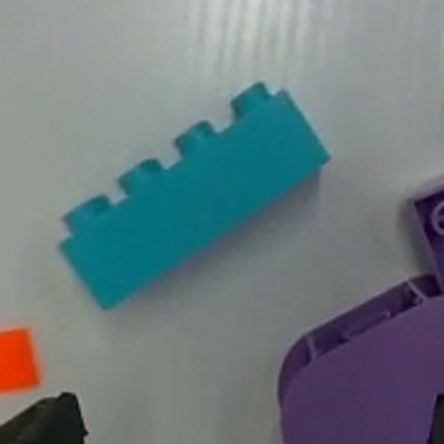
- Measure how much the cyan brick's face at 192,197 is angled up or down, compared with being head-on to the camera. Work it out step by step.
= Normal (right, down, forward): [-0.04, 0.10, -0.99]
Result: 4° down.
